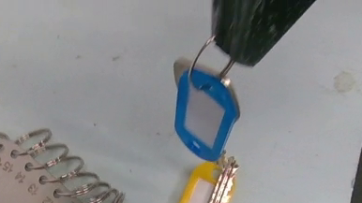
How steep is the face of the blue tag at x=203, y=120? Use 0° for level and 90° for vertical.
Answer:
85 degrees
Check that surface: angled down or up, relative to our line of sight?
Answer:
Down
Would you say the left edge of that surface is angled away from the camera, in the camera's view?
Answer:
Yes
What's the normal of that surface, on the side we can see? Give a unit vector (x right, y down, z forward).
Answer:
x=-0.59, y=0.64, z=-0.49
